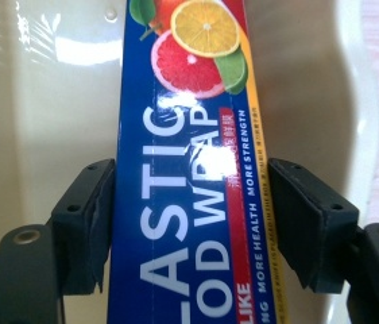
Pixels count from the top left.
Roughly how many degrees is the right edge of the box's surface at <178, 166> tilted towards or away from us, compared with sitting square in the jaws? Away by 2°
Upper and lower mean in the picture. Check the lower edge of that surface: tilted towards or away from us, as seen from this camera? Towards
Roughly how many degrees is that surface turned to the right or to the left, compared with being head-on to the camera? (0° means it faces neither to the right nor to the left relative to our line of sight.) Right by 5°
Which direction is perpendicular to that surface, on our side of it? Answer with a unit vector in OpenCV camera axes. [0.13, -0.25, -0.96]
